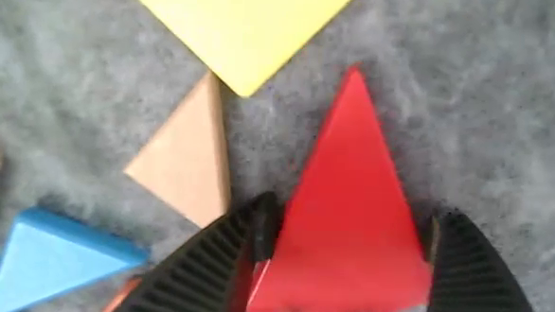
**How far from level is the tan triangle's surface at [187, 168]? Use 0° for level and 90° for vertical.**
3°.

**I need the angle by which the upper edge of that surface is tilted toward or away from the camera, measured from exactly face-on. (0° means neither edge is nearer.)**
Toward the camera by 21°.

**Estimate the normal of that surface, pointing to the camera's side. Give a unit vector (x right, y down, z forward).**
x=-0.02, y=0.32, z=-0.95

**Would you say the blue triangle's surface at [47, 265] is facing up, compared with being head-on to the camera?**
No.

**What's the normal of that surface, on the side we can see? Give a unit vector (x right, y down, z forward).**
x=-0.01, y=0.31, z=-0.95

